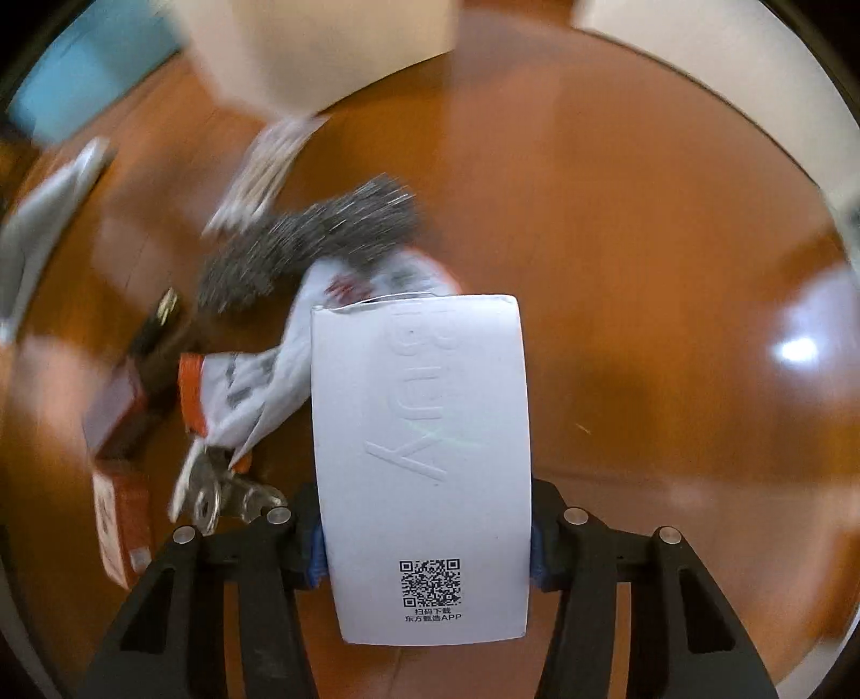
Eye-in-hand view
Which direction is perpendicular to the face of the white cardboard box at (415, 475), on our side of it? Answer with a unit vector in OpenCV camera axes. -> (0.00, -0.23, -0.97)
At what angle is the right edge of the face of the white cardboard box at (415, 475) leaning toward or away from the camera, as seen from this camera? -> Toward by 2°.
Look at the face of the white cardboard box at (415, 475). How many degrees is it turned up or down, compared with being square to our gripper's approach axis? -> Up by 25°.
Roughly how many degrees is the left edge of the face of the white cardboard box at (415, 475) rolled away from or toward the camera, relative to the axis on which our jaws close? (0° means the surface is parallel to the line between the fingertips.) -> 0°.
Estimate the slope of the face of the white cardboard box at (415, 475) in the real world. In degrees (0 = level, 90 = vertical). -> 1°.
